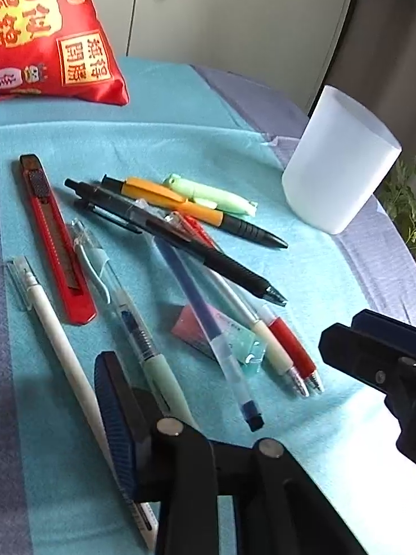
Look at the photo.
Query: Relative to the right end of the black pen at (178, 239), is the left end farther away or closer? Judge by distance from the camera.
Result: farther away
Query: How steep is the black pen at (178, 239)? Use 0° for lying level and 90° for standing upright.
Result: 7°
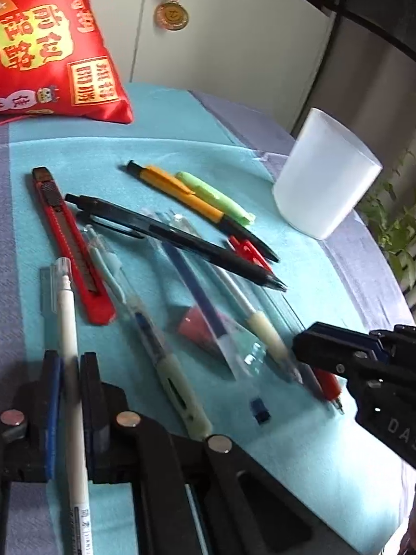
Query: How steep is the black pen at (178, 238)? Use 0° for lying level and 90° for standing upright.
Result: 10°
